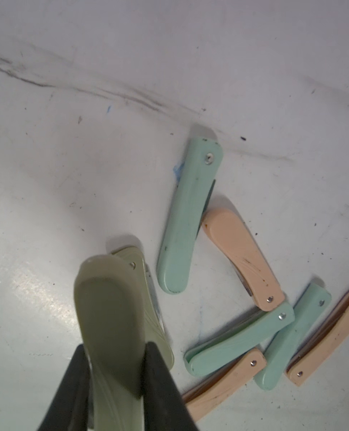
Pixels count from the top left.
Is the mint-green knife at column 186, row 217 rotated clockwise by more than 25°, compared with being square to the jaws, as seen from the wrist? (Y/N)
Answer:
N
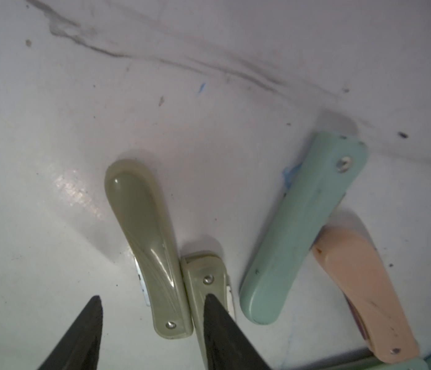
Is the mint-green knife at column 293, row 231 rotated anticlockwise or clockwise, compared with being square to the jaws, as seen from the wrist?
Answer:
clockwise
